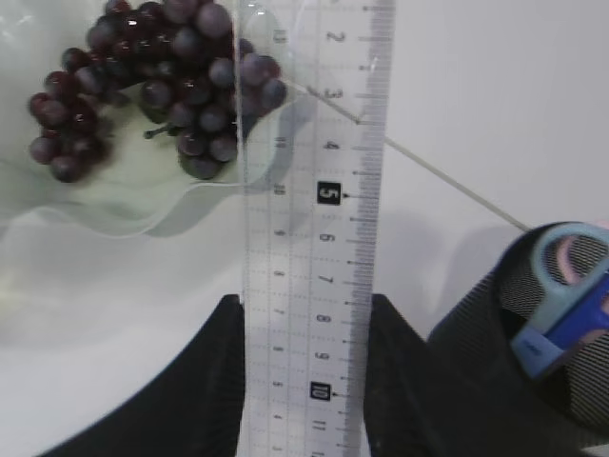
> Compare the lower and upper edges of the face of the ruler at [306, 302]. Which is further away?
the lower edge
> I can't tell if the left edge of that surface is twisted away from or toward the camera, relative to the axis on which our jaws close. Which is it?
away from the camera
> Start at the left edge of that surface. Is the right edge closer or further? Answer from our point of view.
closer
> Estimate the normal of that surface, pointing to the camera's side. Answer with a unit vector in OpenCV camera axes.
x=-0.18, y=0.34, z=-0.93
